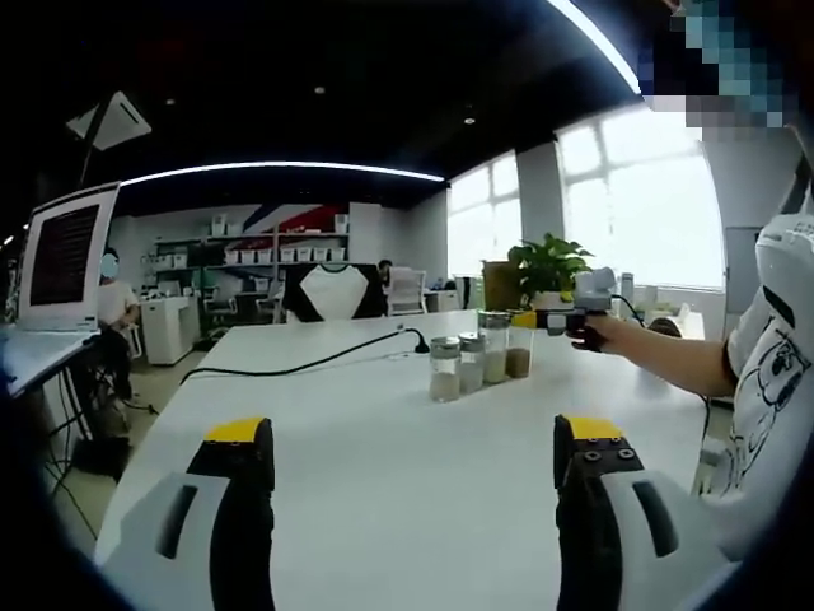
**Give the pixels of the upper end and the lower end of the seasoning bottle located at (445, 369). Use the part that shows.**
(445, 336) and (445, 401)

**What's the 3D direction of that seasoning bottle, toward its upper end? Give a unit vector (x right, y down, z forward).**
(-0.04, -1.00, -0.09)

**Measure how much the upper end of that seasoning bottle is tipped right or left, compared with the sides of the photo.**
0°

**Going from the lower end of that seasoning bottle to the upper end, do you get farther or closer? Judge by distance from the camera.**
closer

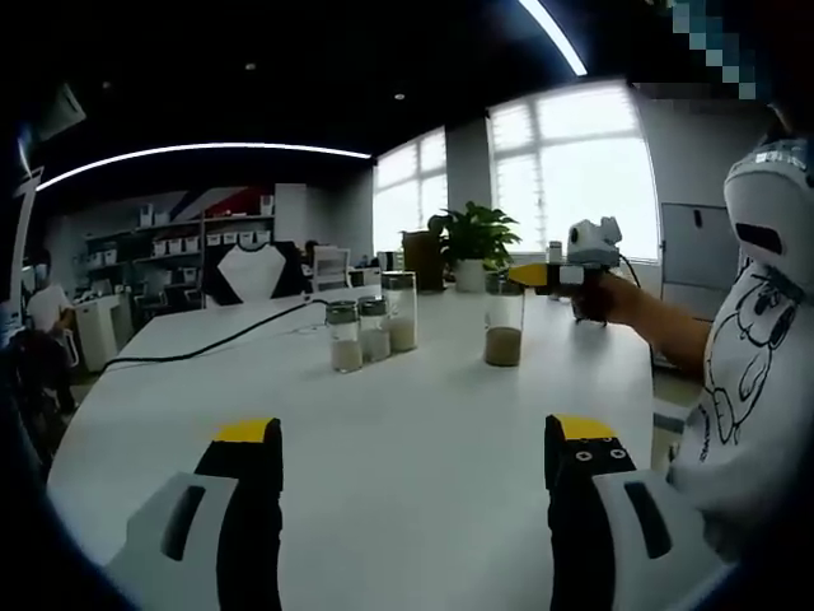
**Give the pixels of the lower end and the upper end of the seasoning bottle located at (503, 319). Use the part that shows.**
(502, 366) and (503, 272)

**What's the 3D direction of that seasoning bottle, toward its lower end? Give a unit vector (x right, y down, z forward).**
(0.07, 0.98, 0.19)

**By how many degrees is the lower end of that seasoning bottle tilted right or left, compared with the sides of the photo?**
left by 1°

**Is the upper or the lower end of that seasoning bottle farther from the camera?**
lower

